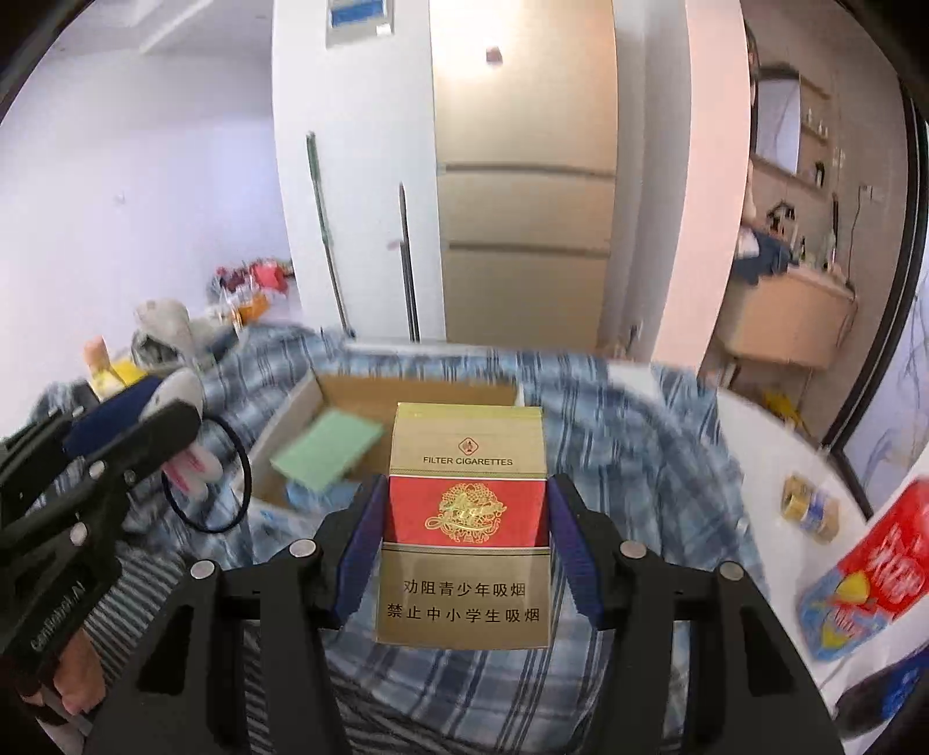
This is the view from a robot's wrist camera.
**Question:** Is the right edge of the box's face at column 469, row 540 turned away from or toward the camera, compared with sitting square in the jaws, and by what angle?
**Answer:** Toward by 2 degrees

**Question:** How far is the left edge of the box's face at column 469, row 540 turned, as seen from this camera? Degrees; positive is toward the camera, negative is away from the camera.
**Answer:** -1

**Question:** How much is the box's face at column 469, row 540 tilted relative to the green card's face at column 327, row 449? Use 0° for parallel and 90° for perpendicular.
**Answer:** 28 degrees

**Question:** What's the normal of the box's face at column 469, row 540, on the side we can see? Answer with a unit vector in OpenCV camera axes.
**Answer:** [-0.03, -0.47, -0.88]

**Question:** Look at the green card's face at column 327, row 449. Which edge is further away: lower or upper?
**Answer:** Upper

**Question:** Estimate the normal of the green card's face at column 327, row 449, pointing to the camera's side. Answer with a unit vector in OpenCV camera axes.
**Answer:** [0.01, -0.83, -0.55]

